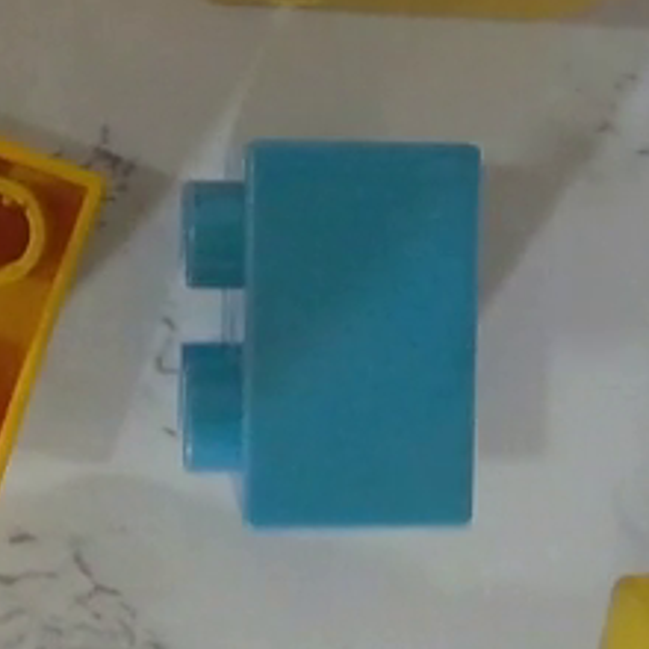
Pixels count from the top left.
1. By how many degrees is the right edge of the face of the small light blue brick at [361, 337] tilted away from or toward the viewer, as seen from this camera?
10° away.
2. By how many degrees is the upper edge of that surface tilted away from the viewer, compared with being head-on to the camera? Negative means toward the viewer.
-7
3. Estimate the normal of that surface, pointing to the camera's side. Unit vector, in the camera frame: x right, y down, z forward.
[0.14, 0.11, -0.98]
